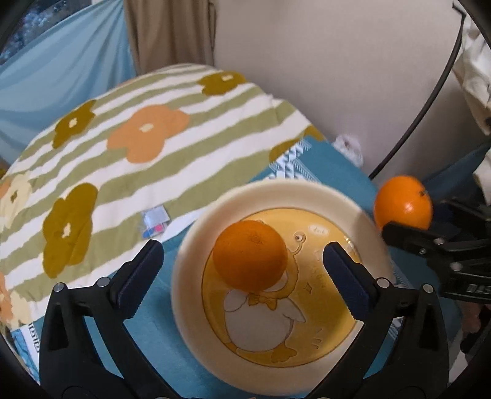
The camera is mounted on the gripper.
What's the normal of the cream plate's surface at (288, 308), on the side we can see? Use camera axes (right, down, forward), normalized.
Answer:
[0.08, -0.51, -0.86]
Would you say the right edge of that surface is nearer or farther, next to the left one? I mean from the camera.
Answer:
farther
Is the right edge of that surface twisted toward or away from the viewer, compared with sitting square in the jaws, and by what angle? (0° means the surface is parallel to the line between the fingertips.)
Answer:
3° away
